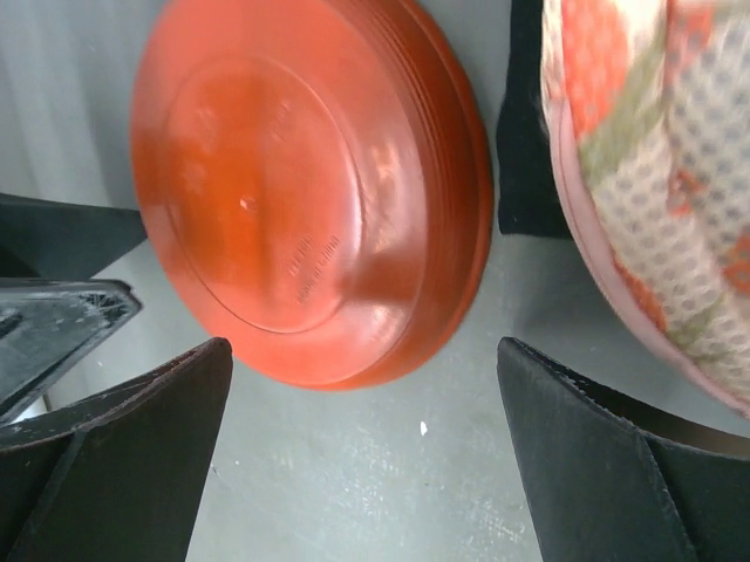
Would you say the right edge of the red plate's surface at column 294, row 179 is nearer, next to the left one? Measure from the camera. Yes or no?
yes
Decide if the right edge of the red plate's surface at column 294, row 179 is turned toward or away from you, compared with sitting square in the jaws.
toward
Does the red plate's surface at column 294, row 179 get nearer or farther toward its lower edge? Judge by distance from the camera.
farther
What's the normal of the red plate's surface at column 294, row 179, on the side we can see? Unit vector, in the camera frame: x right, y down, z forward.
x=-0.53, y=0.32, z=-0.79
